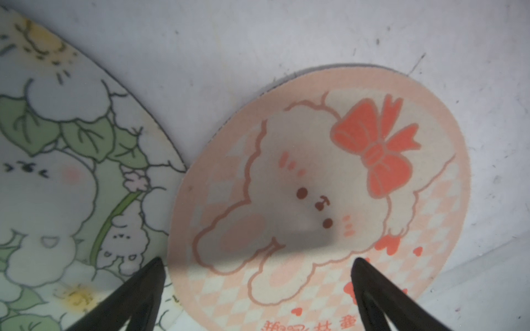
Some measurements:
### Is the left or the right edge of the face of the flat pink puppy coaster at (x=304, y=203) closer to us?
the left edge

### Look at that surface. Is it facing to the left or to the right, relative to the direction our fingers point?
to the right

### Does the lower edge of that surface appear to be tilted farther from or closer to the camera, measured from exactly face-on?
farther from the camera

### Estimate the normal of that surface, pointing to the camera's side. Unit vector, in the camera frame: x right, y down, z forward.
(0.18, 0.33, -0.93)

